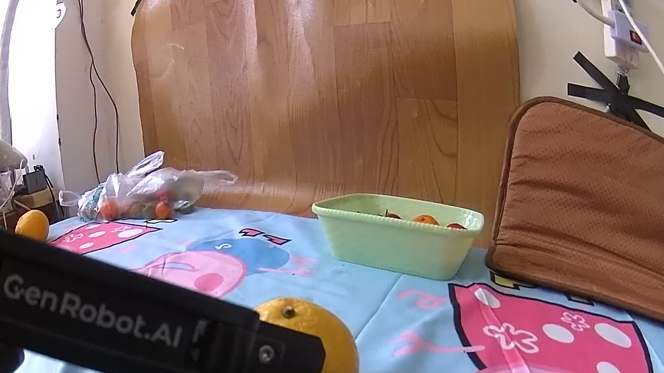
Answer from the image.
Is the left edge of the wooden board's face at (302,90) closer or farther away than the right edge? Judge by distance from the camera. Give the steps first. Normal (right, down, forward): (-0.44, 0.20, -0.87)
Result: farther away
